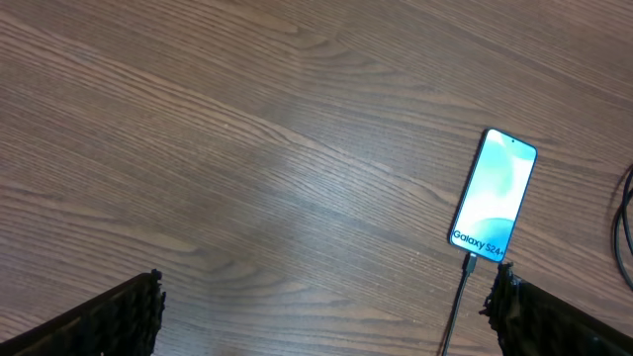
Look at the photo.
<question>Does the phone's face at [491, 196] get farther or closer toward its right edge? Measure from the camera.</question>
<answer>farther</answer>
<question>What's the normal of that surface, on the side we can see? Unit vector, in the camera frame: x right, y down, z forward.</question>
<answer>(0.11, -0.08, -0.99)</answer>
